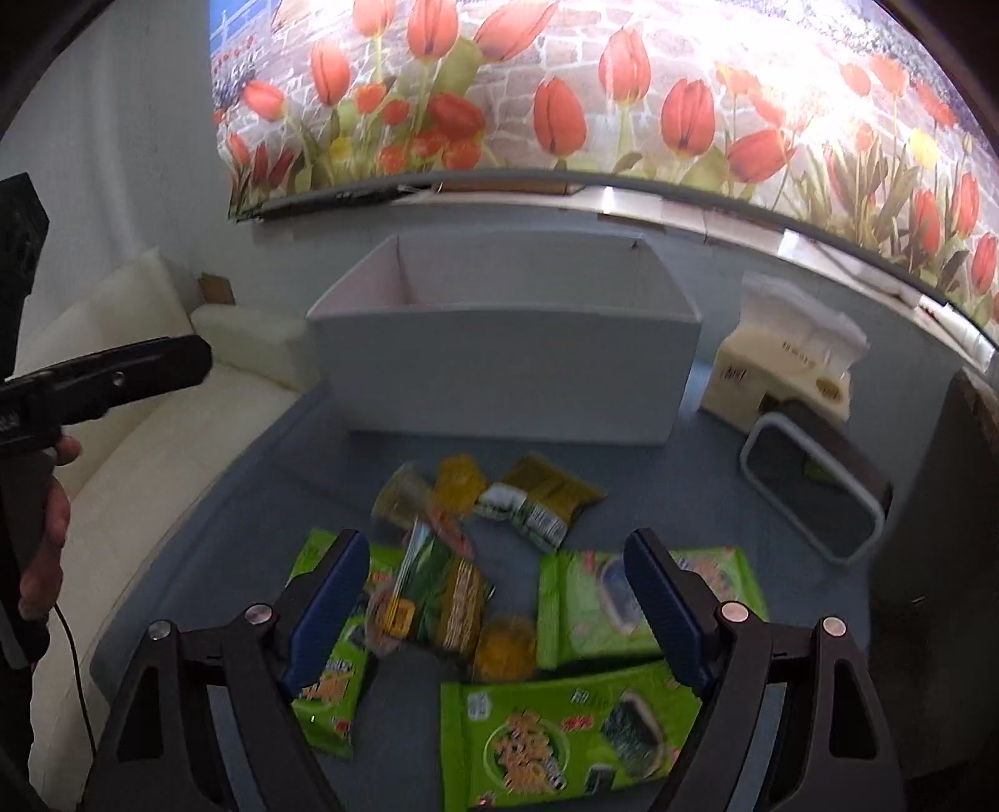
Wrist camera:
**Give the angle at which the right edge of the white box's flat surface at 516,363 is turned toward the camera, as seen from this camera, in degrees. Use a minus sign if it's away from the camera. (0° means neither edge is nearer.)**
5

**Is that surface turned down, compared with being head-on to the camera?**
yes

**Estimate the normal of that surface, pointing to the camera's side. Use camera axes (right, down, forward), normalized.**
x=-0.11, y=0.66, z=-0.75

